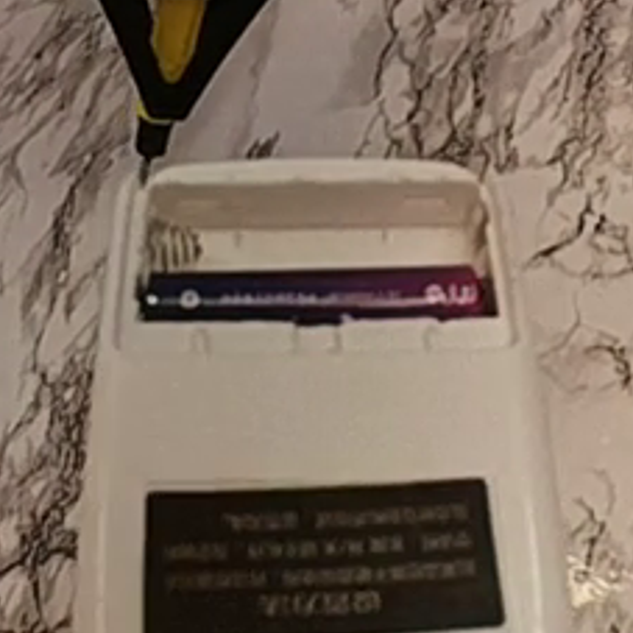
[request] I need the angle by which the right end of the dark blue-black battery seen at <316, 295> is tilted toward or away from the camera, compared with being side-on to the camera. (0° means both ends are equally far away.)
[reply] Away from the camera by 6 degrees.
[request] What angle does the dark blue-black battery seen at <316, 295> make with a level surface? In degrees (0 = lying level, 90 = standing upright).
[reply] 28 degrees.
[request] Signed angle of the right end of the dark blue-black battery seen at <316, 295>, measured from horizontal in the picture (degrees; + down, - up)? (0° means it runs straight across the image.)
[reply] -1
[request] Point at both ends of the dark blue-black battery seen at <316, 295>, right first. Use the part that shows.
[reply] <494, 292> and <138, 297>
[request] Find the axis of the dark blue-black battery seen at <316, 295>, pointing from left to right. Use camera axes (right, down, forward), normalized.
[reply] (0.99, -0.02, 0.10)
